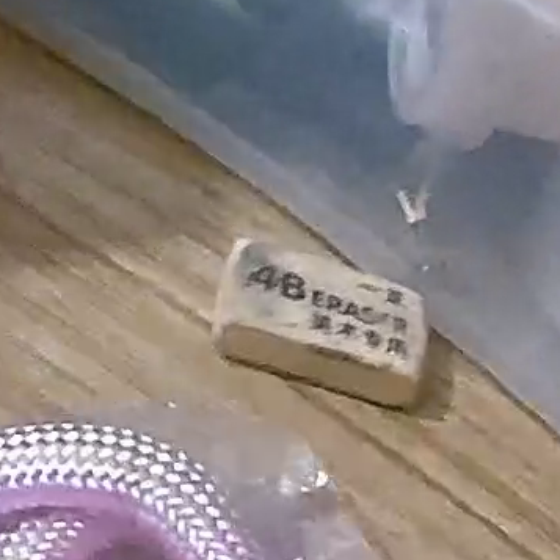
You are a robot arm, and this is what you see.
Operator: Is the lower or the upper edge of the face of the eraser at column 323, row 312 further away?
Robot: upper
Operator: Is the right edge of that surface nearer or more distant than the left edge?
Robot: more distant
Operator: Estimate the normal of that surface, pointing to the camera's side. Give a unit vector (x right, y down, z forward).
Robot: [0.32, -0.66, -0.67]
